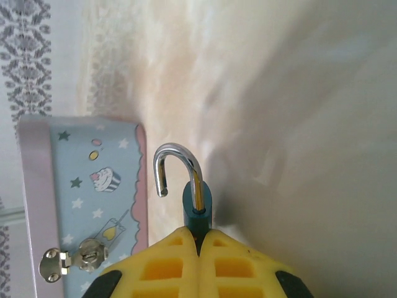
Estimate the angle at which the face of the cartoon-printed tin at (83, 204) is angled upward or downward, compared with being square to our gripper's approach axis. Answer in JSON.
{"direction": "up", "degrees": 14}
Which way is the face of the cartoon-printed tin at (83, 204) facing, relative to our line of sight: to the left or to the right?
right
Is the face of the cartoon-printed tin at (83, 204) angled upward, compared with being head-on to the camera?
no
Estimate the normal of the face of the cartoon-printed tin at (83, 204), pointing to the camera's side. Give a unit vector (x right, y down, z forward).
x=0.58, y=0.15, z=-0.80
